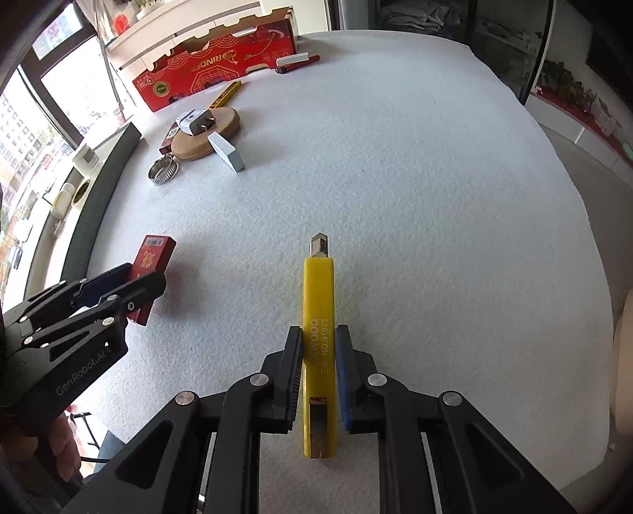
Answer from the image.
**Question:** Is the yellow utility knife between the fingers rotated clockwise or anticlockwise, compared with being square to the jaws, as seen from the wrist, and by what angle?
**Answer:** Anticlockwise by 1 degree

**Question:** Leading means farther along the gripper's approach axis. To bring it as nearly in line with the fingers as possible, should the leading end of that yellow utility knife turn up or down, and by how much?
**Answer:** Turn it down by 57 degrees

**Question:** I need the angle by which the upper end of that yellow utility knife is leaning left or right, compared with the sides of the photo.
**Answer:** 0 degrees

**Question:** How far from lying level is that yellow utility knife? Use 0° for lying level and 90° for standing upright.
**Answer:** 3 degrees

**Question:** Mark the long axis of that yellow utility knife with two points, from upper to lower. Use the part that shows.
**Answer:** (318, 233) and (320, 458)

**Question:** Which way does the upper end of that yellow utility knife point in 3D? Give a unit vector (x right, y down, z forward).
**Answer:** x=0.00, y=-0.93, z=0.36

